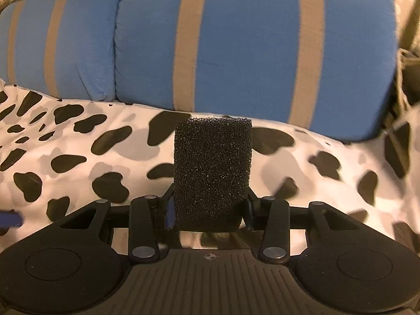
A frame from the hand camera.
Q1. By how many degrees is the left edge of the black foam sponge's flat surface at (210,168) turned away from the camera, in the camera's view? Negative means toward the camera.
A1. 2

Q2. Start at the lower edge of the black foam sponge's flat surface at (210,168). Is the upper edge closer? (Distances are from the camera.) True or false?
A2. True

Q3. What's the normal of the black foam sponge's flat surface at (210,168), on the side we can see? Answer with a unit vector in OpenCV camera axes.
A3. [-0.03, 0.10, -0.99]

